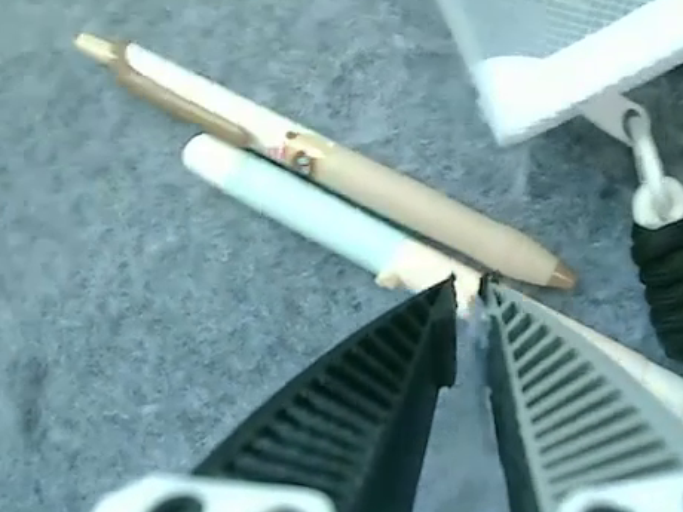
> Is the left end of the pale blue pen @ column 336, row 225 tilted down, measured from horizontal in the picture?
no
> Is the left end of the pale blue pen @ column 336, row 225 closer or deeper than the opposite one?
deeper
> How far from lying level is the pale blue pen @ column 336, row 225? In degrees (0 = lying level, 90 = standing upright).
2°
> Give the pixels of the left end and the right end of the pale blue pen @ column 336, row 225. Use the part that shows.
column 186, row 145 and column 474, row 298
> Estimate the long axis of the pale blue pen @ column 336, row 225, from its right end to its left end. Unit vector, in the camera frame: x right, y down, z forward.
(-0.83, -0.46, 0.31)
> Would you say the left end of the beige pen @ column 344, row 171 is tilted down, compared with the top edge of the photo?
no
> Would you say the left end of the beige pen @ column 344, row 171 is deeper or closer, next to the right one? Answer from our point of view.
deeper
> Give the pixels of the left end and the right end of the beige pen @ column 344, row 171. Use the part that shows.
column 76, row 38 and column 574, row 285
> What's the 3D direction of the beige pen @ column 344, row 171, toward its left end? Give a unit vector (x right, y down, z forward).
(-0.85, -0.45, 0.26)
